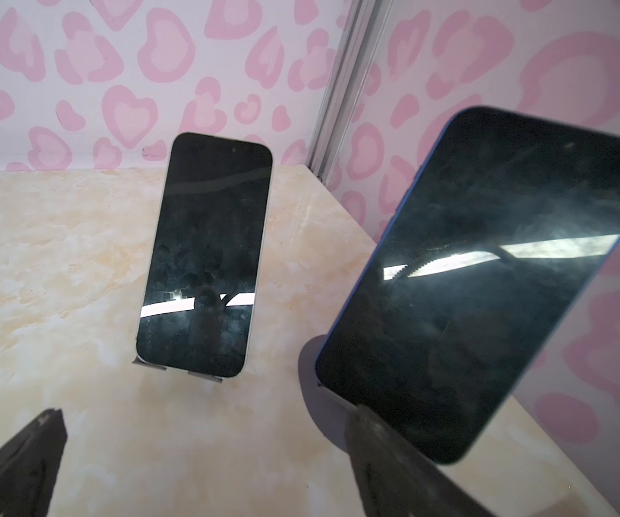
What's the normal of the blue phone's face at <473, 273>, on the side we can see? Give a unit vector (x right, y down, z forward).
(-0.14, 0.06, -0.99)

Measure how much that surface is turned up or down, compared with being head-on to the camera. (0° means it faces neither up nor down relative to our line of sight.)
Down by 6 degrees.

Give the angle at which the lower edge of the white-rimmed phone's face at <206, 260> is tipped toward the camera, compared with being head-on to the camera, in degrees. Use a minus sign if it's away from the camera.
6

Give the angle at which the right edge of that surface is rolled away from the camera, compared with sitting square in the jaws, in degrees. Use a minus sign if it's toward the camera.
-2

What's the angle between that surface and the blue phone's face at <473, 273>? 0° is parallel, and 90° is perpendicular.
29 degrees.

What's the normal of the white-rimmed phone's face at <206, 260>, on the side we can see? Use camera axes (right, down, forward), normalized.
(0.32, -0.11, -0.94)

